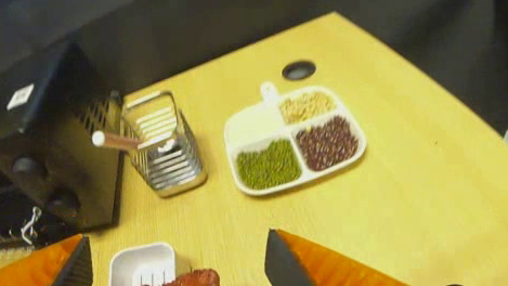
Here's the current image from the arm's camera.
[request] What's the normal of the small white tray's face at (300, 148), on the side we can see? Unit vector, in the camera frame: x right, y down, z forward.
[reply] (-0.31, -0.60, -0.73)
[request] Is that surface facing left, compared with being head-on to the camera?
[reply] Yes.
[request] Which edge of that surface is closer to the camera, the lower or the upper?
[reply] Lower.
